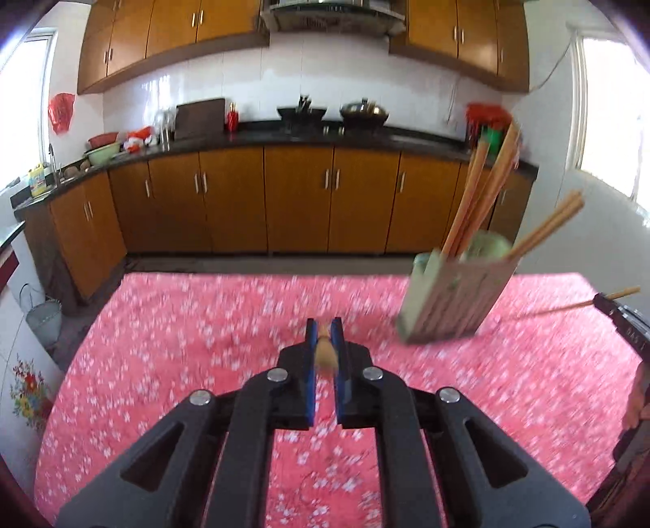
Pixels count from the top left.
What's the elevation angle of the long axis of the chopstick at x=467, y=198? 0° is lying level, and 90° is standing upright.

60°

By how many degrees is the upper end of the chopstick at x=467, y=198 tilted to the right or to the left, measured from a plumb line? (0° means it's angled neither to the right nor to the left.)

to the right by 2°

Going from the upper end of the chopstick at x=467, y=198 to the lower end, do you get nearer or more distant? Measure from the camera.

more distant

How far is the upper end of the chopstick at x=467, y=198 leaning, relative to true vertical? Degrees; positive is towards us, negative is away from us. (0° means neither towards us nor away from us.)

30

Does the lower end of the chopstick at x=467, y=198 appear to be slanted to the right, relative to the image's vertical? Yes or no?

no

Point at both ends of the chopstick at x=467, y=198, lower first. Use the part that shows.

x=445, y=256 and x=483, y=139

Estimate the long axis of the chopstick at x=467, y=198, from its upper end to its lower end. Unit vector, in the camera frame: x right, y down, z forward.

(0.20, 0.47, 0.86)

